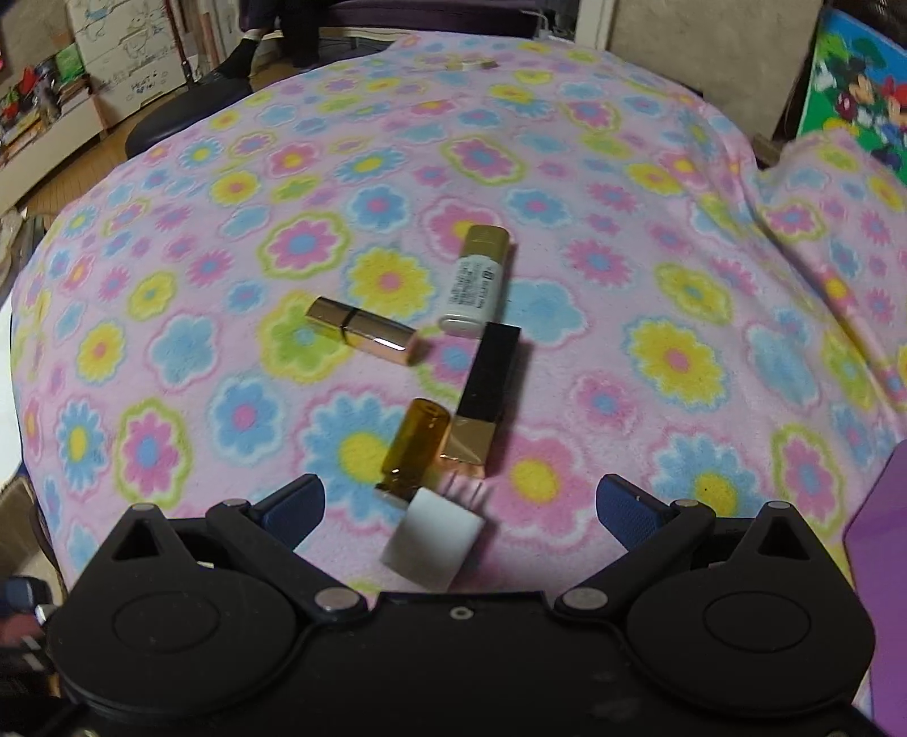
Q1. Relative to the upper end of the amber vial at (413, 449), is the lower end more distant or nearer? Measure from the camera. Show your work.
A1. Ends: lower (394, 496); upper (433, 401)
Axis, upper to lower (right, down, forward): [-0.34, 0.83, -0.45]
Result: Nearer

